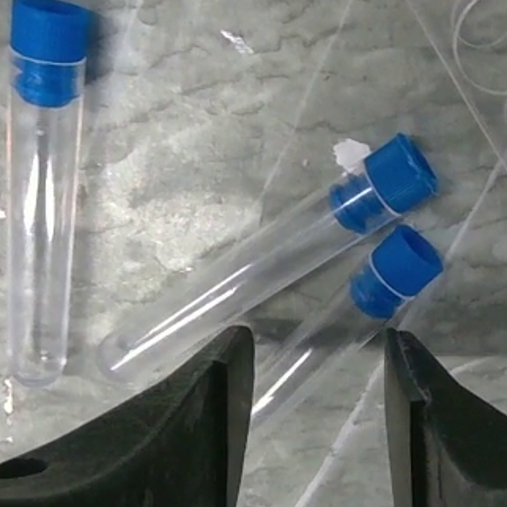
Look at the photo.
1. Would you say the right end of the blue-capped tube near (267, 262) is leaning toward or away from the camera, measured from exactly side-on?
Toward
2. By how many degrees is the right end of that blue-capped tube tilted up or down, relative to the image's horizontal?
33 degrees up
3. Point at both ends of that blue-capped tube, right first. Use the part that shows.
(425, 159) and (102, 372)
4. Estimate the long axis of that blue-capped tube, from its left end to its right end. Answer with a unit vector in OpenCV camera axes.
x=0.74, y=-0.50, z=-0.45
